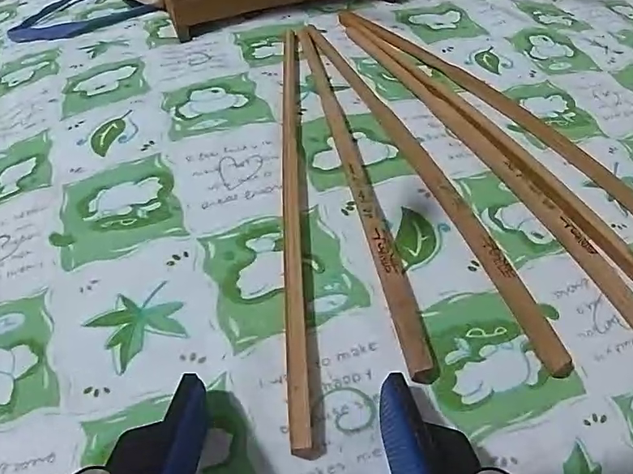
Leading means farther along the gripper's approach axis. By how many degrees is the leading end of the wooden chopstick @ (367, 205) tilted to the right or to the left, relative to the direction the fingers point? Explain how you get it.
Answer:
Ends: upper (300, 29); lower (425, 383)
Axis, lower to upper (right, down, forward): [-0.18, -0.74, 0.64]
Fingers: [-0.05, -0.21, 0.98]
Result: 11 deg to the left.
